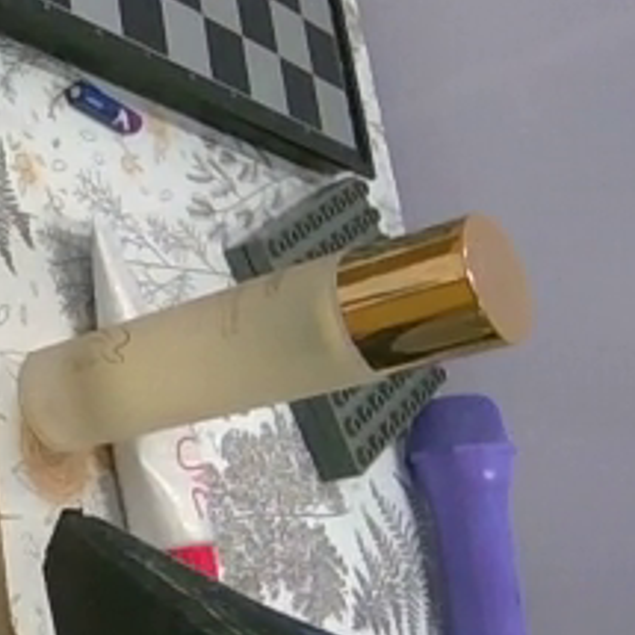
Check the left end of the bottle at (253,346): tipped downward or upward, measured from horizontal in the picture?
Down
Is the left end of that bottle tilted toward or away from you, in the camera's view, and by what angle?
30° away
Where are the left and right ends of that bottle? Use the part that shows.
(21,407) and (524,273)
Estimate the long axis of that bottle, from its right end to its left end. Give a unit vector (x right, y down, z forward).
(-0.86, 0.25, 0.44)
